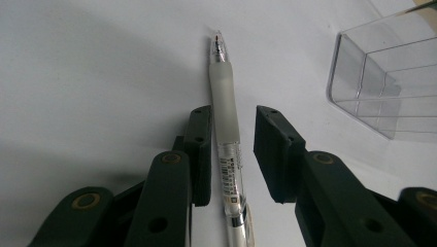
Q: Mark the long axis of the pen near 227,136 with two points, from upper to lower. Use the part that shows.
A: 216,31 and 239,246
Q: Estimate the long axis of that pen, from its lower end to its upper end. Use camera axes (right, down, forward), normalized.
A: [-0.11, -0.99, -0.06]
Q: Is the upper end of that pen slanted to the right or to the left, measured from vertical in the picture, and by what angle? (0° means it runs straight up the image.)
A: Left by 6°.
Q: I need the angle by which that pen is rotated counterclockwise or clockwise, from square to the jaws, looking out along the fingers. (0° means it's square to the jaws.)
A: CCW by 6°.
